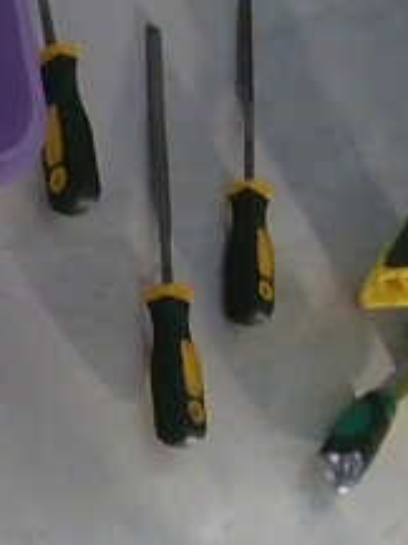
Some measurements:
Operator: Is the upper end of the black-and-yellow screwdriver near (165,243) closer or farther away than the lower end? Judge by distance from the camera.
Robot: farther away
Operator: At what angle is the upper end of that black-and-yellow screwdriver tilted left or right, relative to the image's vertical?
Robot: 4° left
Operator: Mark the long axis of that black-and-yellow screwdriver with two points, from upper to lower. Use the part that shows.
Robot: (149,26) and (180,446)
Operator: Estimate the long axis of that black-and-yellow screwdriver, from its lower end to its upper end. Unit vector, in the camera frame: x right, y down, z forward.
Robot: x=-0.11, y=-0.86, z=0.49
